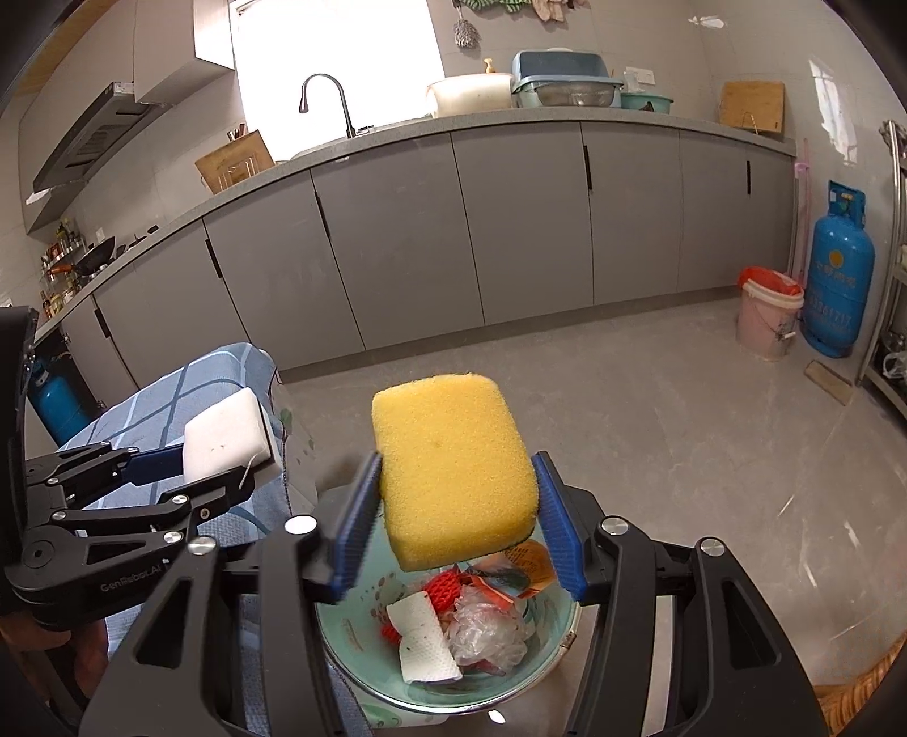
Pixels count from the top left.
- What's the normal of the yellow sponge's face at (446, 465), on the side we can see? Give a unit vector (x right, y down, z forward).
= x=-0.11, y=-0.66, z=-0.74
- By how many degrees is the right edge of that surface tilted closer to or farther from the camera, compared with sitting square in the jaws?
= 6 degrees closer
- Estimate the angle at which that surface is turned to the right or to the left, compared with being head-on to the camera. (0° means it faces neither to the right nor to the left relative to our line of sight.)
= 8 degrees left
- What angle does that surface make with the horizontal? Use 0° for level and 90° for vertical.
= 14 degrees
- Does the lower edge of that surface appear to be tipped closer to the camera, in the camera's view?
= Yes
